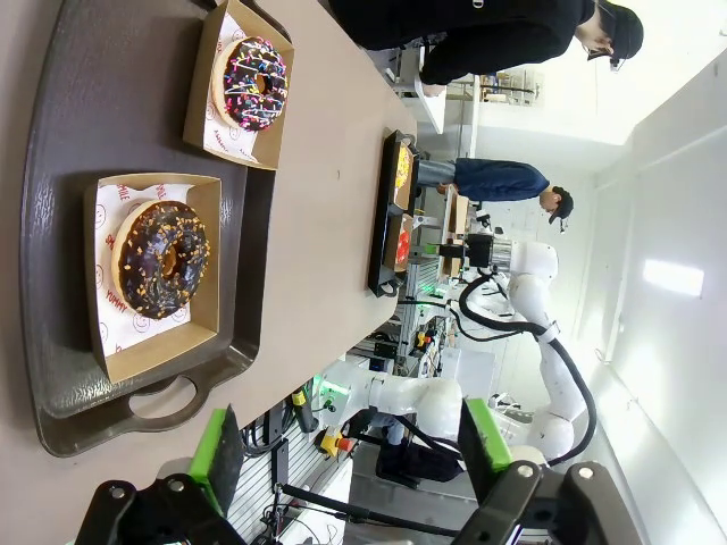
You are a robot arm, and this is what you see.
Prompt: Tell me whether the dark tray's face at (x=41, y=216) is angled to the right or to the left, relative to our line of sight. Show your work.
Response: Normal (right, down, forward): [0.94, 0.15, -0.31]
Result: Right

